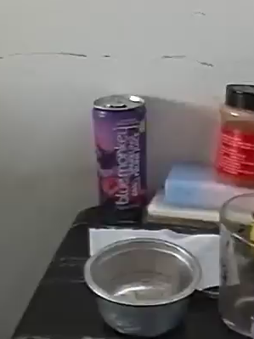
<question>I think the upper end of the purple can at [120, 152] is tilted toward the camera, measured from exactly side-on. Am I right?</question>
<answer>Yes.</answer>
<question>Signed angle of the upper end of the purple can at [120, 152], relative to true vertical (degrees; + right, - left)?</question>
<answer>0</answer>
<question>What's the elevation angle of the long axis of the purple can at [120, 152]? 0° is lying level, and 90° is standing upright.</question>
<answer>88 degrees.</answer>
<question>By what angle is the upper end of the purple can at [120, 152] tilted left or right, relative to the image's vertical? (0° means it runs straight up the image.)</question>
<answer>3 degrees left.</answer>
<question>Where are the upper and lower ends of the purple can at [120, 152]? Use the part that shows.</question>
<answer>[118, 95] and [123, 209]</answer>
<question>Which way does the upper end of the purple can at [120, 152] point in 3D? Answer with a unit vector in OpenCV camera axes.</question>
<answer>x=-0.03, y=-0.91, z=-0.41</answer>
